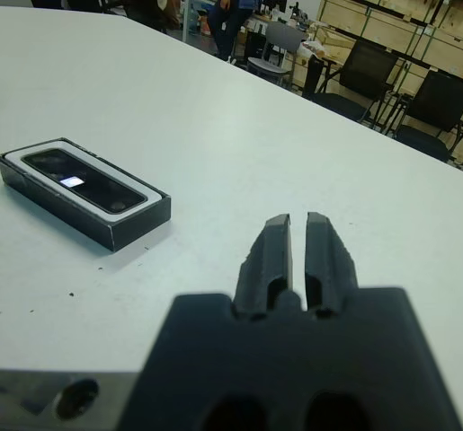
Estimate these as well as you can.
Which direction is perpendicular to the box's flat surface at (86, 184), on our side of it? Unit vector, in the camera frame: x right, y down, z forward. x=0.12, y=-0.76, z=-0.63
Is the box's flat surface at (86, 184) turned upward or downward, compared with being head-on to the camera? up
